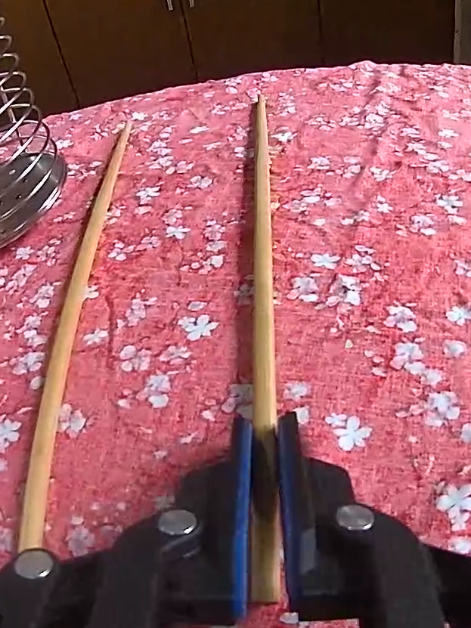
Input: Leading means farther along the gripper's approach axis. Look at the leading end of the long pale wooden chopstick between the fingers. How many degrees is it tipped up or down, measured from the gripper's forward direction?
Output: up by 36°
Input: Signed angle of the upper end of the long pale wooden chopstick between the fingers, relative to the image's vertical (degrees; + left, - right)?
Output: 1
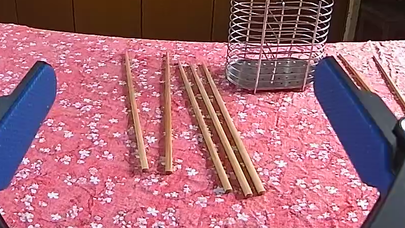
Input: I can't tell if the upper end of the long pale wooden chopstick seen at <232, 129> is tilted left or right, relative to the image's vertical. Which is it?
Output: left
